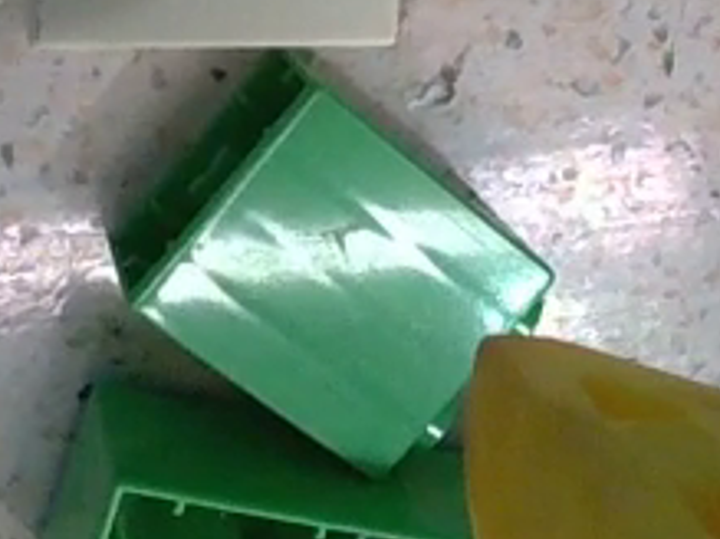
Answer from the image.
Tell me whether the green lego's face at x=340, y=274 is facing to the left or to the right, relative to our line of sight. right
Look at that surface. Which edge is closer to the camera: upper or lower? upper
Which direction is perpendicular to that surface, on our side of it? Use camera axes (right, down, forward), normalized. x=0.32, y=0.43, z=-0.85
